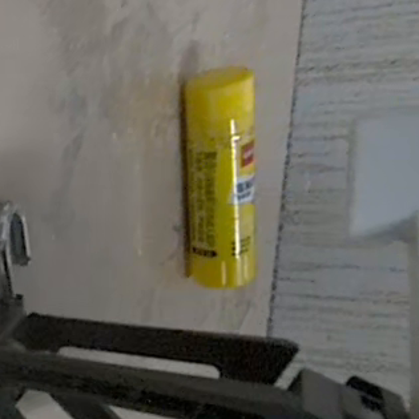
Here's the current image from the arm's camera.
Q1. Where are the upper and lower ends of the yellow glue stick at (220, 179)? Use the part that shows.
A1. (219, 68) and (221, 287)

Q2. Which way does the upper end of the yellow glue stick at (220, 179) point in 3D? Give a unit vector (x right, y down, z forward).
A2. x=-0.05, y=-0.93, z=-0.37

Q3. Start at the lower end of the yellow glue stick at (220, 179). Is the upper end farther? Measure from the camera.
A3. Nope

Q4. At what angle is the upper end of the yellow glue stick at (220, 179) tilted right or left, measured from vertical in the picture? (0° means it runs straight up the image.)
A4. Left by 1 degree

